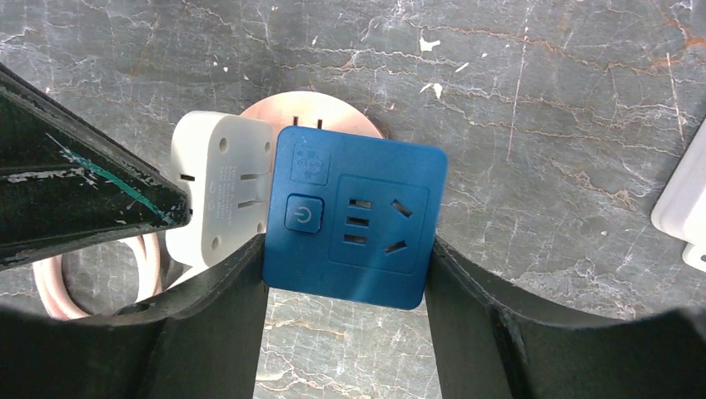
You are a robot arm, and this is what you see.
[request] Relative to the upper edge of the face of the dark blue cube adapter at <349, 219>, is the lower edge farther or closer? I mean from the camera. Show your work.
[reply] Normal (right, down, forward): x=-0.04, y=0.14, z=-0.99
Result: farther
